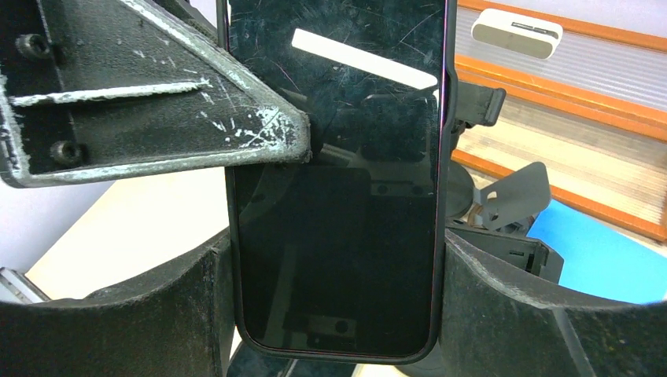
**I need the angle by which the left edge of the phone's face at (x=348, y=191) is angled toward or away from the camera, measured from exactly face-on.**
Away by 3°.

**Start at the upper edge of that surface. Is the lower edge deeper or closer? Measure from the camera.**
Deeper.

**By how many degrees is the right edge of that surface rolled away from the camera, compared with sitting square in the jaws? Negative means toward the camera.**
-4

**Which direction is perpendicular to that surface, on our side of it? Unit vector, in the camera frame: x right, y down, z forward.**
(-0.10, 0.14, -0.99)

